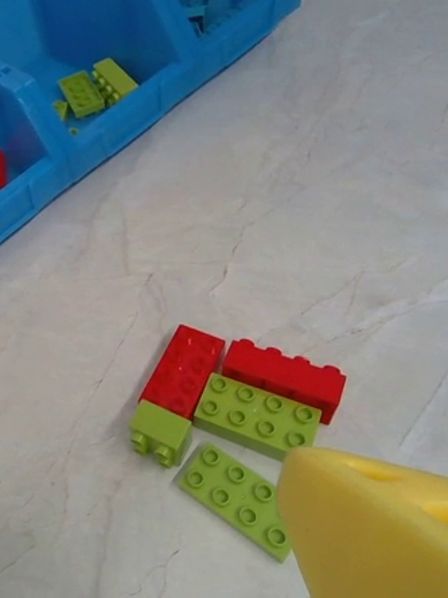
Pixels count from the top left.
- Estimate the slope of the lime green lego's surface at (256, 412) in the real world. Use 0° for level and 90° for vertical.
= 2 degrees
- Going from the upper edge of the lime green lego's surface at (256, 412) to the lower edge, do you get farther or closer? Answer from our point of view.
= Closer
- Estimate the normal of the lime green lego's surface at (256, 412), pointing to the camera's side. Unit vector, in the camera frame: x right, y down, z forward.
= [0.02, -0.53, -0.85]
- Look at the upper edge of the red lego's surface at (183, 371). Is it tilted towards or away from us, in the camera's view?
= Away
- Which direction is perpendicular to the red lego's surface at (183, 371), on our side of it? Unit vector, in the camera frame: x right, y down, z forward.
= [0.05, -0.55, -0.83]
